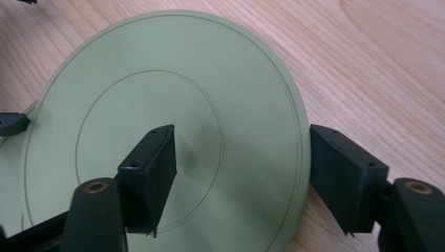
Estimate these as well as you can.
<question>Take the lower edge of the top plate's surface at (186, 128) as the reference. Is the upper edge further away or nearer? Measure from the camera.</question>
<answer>Further away</answer>
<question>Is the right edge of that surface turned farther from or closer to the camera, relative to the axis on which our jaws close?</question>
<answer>Closer</answer>
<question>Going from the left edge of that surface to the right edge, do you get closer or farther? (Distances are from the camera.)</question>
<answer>Closer</answer>
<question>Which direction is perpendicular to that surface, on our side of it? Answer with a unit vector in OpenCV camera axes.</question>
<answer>[-0.18, -0.18, -0.97]</answer>
